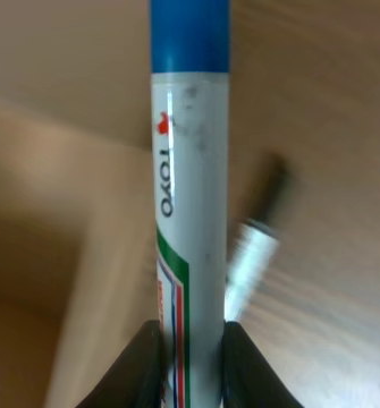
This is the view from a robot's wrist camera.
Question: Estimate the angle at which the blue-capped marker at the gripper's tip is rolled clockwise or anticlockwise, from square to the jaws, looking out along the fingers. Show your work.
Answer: Ends: upper <192, 0>; lower <192, 407>
Axis, lower to upper (right, down, forward): (0.00, -0.98, -0.18)
Fingers: (0.02, -0.42, 0.91)
Result: 0°

